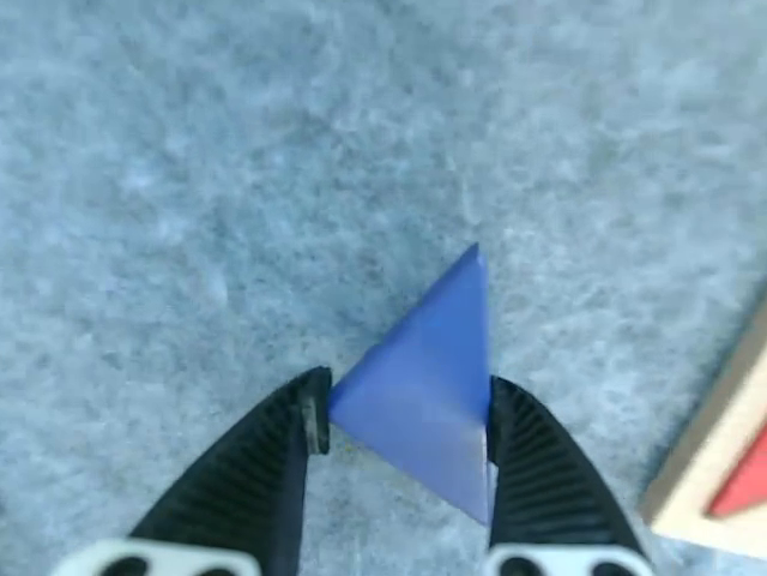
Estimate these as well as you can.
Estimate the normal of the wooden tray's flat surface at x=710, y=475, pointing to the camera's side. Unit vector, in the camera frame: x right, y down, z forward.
x=-0.06, y=0.42, z=-0.91
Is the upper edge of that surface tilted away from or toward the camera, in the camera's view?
toward
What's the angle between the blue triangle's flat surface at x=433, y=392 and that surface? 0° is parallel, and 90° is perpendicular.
7 degrees
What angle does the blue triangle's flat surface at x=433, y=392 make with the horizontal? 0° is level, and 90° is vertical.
7 degrees
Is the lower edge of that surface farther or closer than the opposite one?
farther
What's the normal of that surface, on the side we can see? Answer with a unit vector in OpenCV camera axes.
x=-0.06, y=0.30, z=-0.95
